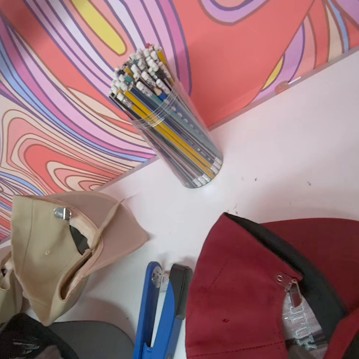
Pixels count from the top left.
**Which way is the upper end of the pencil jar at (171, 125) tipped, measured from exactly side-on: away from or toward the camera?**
Toward.

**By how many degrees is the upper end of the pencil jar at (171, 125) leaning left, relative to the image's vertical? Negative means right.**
36

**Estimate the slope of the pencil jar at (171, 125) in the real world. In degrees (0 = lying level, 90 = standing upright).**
90 deg.

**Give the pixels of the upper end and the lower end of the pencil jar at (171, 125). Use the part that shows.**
(125, 61) and (211, 180)

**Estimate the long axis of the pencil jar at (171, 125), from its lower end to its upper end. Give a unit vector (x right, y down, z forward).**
x=-0.54, y=-0.57, z=-0.62

